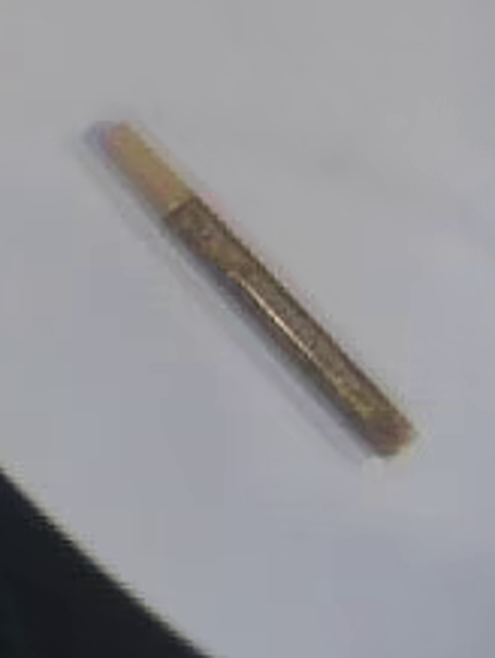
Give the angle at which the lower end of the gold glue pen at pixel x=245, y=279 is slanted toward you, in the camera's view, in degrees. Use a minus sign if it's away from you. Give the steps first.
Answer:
Ends: lower x=402, y=448; upper x=103, y=126
Axis, upper to lower (right, down, forward): [0.64, 0.76, 0.11]
Result: -5
